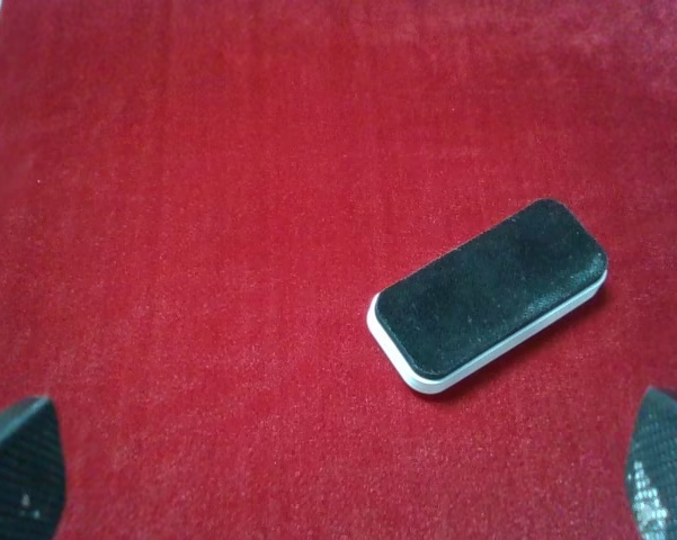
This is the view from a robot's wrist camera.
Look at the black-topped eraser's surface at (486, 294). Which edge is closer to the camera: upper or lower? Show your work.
Normal (right, down, forward): (0.04, -0.43, -0.90)
Result: Lower
